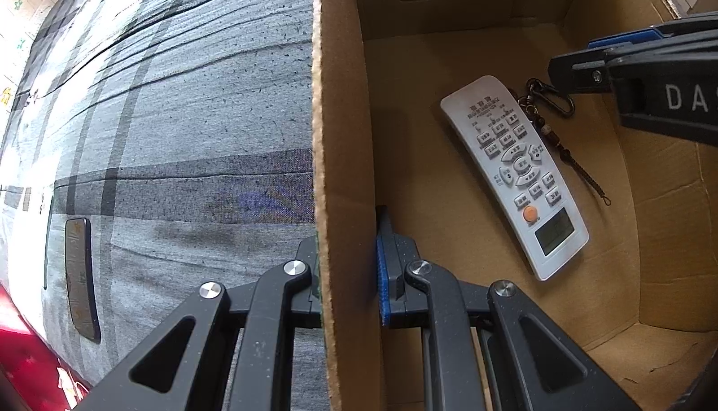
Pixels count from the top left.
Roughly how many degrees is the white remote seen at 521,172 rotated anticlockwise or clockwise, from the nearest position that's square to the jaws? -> 32 degrees anticlockwise
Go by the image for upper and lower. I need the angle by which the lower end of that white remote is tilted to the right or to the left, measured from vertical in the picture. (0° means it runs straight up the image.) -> 29 degrees to the right
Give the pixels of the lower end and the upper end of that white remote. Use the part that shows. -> 566,267 and 464,82
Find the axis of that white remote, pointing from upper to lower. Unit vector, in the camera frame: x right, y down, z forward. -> [0.46, 0.88, -0.08]
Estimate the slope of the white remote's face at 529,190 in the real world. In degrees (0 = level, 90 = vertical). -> 8 degrees
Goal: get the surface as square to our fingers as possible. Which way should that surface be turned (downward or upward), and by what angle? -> Turn it 30 degrees downward
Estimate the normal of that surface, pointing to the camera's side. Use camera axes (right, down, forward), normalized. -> [-0.12, -0.03, -0.99]
